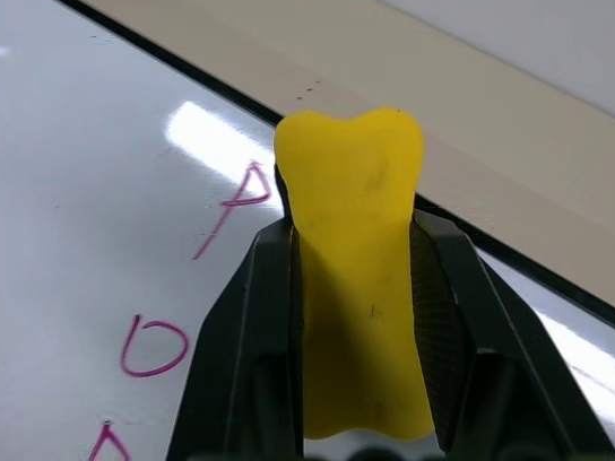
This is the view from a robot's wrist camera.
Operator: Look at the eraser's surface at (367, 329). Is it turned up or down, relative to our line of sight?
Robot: down
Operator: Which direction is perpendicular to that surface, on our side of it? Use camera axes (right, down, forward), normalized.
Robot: [0.02, 0.07, -1.00]
